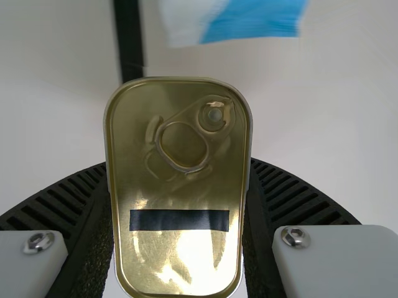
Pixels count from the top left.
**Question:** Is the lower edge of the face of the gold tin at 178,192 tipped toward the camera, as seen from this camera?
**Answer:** No

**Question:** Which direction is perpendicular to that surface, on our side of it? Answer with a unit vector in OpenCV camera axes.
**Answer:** x=0.03, y=0.16, z=-0.99

